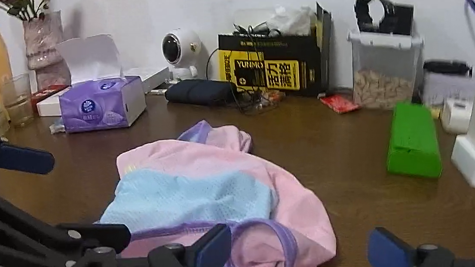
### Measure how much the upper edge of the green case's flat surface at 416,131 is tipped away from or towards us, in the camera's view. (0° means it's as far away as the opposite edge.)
67° away.

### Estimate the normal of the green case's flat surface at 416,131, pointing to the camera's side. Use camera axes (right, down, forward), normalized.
(-0.04, -0.90, -0.44)

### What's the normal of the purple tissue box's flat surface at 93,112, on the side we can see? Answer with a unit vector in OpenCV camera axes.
(-0.06, 0.35, -0.93)

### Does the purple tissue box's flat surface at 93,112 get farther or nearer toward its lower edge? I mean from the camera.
Farther.

